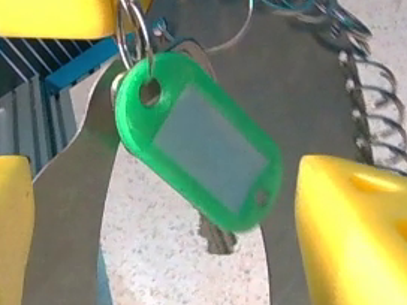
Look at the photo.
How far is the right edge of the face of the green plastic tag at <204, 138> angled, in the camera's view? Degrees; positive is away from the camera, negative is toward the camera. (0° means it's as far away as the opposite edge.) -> 33
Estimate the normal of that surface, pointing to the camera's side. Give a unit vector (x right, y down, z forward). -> [0.52, 0.26, -0.81]
